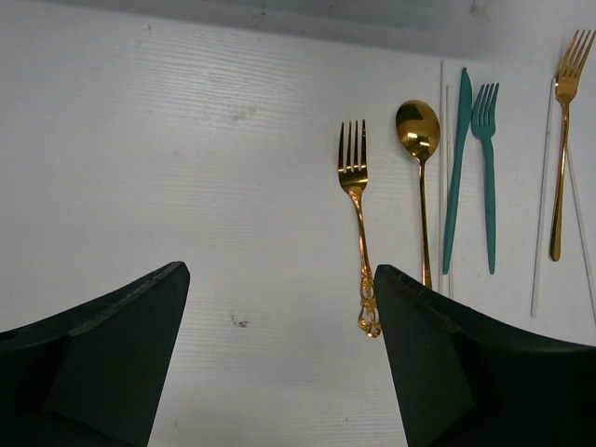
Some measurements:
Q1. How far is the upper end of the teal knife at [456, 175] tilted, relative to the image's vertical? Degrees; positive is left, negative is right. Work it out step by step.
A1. Ends: upper [469, 68]; lower [444, 274]
Result: -7

